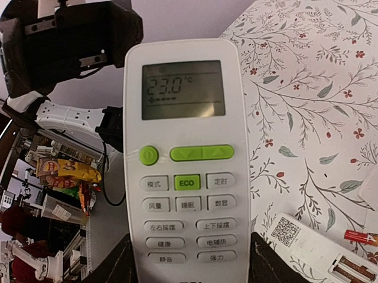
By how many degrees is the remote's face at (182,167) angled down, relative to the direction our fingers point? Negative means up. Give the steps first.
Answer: Normal (right, down, forward): (-0.03, -0.06, -1.00)
Fingers: (0.00, -0.43, 0.90)
Result: -29
